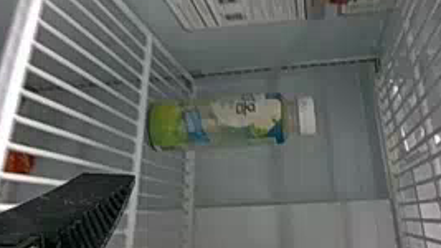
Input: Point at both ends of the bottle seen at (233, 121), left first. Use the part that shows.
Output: (148, 129) and (314, 114)
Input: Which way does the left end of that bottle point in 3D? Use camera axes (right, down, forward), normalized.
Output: x=-0.98, y=0.08, z=0.19
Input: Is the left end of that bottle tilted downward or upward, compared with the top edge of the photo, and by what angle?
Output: 5 deg downward.
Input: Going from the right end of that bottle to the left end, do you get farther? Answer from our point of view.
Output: Yes.
